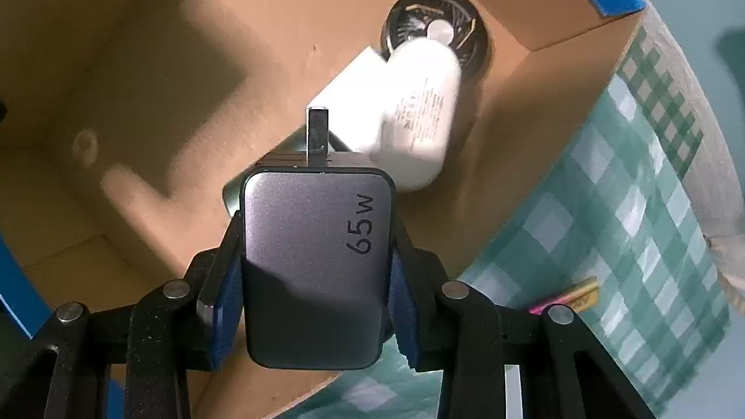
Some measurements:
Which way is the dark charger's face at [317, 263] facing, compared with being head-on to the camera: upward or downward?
down
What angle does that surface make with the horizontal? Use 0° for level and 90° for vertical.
5°
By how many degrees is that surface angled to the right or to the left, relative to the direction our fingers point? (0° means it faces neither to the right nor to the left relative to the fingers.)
2° left
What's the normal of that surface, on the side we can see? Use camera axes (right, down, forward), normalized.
[0.13, 0.15, -0.98]
